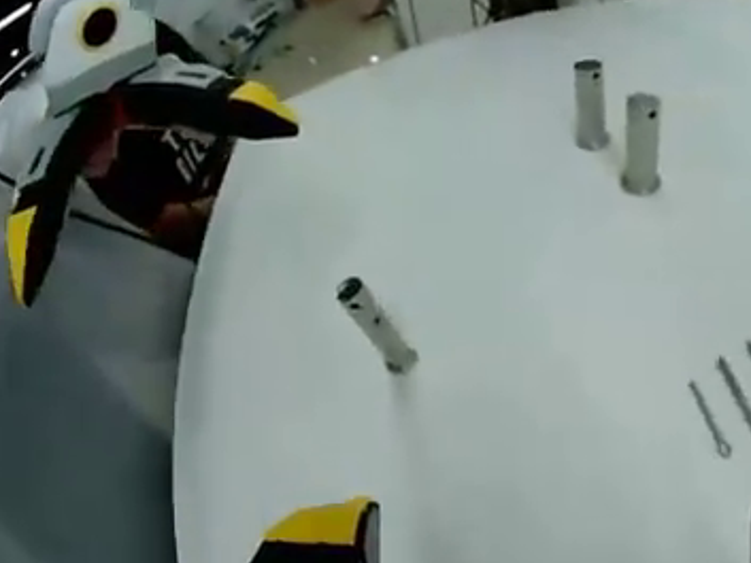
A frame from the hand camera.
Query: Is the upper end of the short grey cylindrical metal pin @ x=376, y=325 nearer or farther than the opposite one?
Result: Nearer.
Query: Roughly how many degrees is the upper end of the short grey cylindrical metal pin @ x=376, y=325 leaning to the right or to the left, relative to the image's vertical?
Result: Left by 37°.
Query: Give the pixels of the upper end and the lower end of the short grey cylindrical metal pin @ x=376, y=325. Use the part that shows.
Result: x=344, y=281 and x=409, y=369
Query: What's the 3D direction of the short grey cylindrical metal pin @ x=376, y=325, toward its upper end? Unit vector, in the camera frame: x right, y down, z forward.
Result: [-0.40, -0.61, -0.69]
